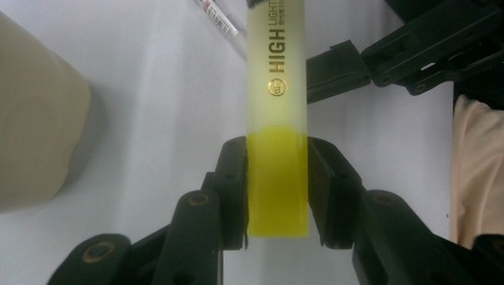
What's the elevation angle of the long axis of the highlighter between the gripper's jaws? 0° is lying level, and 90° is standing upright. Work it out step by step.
Ends: upper (272, 0); lower (283, 237)
Axis, lower to upper (right, down, forward): x=-0.03, y=-0.99, z=0.10
Up: x=0.11, y=-0.15, z=-0.98
Result: 3°
